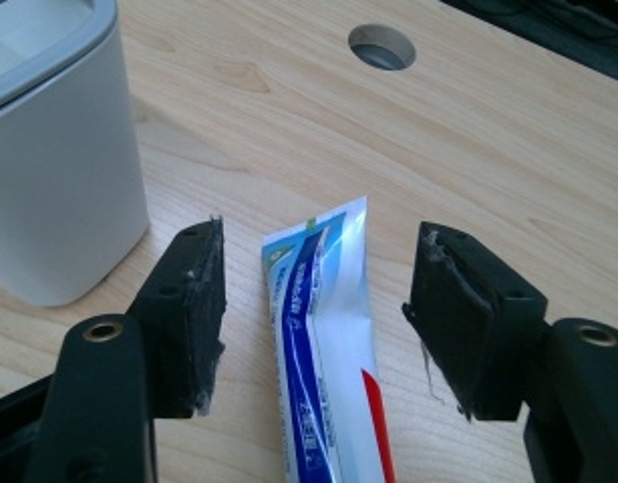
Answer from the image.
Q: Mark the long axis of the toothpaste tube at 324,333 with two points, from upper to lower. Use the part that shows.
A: 318,200 and 330,482
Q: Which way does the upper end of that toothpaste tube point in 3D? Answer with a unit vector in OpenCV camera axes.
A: (-0.03, -0.88, 0.48)
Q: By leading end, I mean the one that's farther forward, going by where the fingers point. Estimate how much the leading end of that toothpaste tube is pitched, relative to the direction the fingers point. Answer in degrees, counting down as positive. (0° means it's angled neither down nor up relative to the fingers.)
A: -44
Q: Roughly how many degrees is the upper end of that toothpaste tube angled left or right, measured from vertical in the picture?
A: 2° left
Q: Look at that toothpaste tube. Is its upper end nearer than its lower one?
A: no
